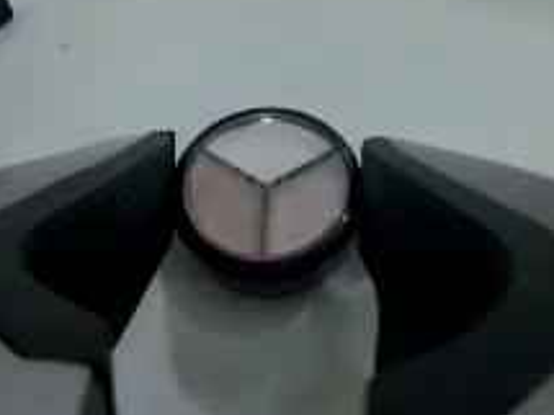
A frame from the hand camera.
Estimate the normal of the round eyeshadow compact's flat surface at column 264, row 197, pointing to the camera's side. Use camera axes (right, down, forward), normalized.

(-0.02, -0.19, -0.98)

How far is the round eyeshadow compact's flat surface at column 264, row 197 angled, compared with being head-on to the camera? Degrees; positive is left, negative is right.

3

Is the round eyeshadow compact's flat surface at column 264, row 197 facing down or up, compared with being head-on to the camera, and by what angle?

Up by 12 degrees

